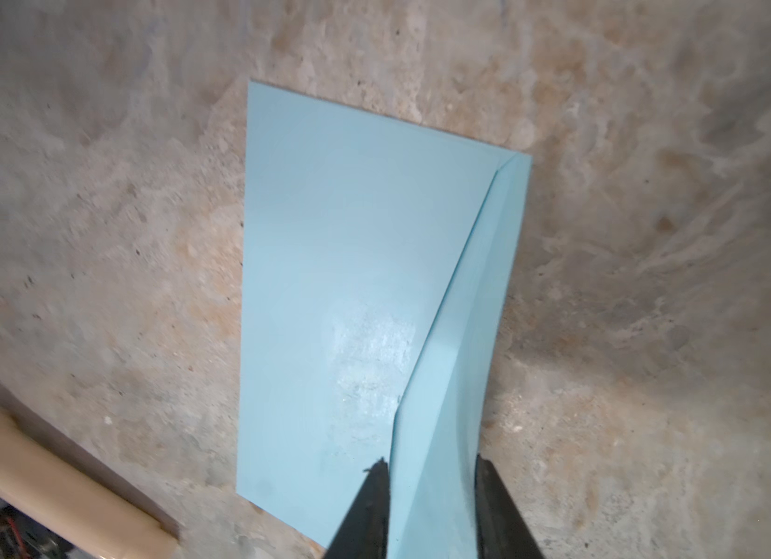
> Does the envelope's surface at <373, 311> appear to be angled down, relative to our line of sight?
Yes
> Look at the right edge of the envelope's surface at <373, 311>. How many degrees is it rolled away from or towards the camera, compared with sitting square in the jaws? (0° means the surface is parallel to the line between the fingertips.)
20° towards the camera
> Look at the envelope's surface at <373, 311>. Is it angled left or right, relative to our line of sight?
Left
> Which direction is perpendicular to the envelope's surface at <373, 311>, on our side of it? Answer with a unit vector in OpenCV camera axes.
(-0.46, 0.21, -0.87)
